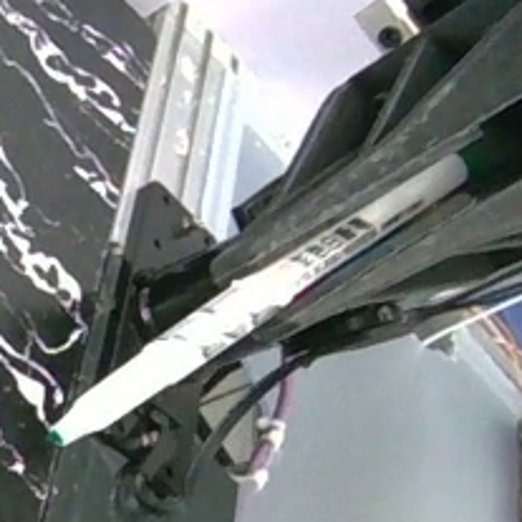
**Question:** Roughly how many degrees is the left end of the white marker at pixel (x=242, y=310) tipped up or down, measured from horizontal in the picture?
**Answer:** Down by 34 deg

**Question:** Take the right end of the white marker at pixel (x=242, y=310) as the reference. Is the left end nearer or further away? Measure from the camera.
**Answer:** Nearer

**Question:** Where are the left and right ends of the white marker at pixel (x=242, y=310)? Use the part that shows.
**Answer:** (x=53, y=439) and (x=462, y=160)

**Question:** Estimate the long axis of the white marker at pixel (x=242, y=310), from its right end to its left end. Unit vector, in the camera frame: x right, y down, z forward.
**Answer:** (-0.65, 0.48, -0.59)

